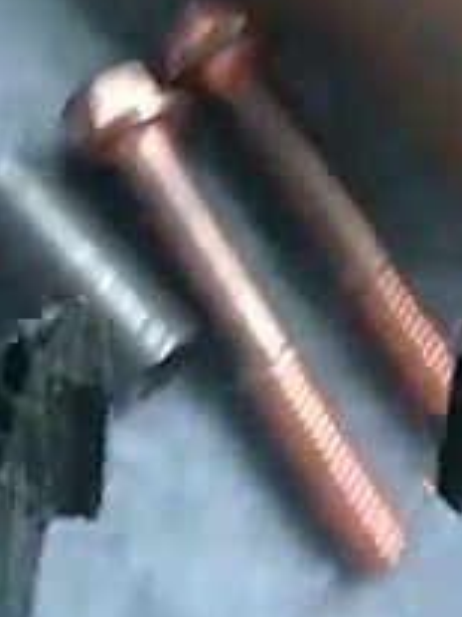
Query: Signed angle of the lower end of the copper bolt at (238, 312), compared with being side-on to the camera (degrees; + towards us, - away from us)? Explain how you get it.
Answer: Ends: lower (386, 569); upper (101, 74)
Axis, upper to lower (right, down, forward): (0.50, 0.86, -0.12)
Result: 7
